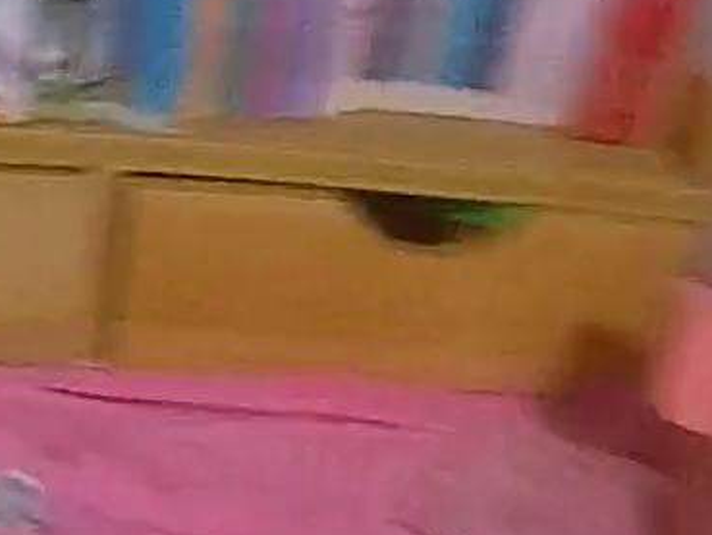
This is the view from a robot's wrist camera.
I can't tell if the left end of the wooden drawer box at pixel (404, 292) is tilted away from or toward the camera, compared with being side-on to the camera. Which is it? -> toward the camera
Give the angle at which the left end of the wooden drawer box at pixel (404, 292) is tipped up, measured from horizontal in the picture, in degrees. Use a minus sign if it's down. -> 3
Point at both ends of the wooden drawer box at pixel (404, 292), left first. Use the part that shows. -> (109, 276) and (692, 311)
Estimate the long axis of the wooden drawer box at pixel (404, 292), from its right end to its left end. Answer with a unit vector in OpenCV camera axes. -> [-0.93, -0.05, -0.37]
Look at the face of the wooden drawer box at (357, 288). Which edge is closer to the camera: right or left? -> the left edge
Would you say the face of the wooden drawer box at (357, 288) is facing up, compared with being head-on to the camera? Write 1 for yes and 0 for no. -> 0
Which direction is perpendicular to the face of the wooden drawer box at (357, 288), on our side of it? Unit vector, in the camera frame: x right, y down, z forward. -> [0.33, 0.36, -0.87]
